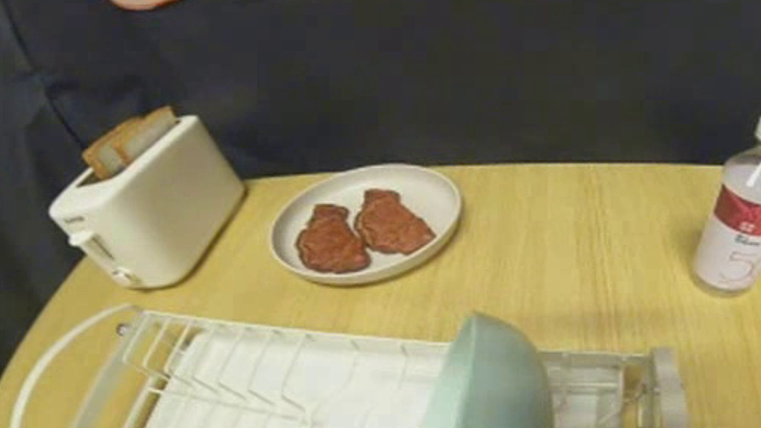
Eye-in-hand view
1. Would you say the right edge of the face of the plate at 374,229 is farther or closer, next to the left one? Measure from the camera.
Closer.
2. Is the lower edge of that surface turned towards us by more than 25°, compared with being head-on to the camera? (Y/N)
Y
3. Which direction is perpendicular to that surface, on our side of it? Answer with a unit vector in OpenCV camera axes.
x=-0.30, y=-0.62, z=-0.72
